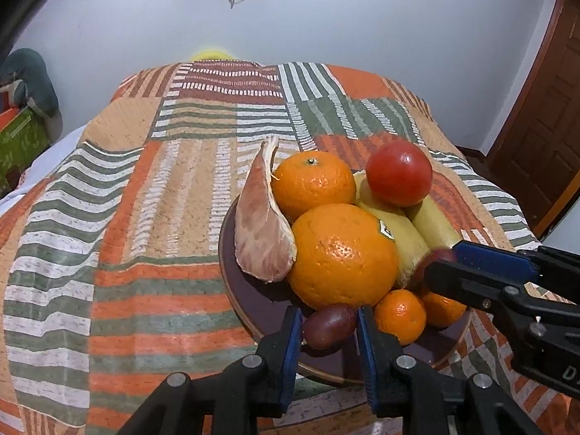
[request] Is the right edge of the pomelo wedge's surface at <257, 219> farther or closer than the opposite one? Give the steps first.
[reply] Normal (right, down, forward): [-0.69, -0.34, -0.64]
Result: closer
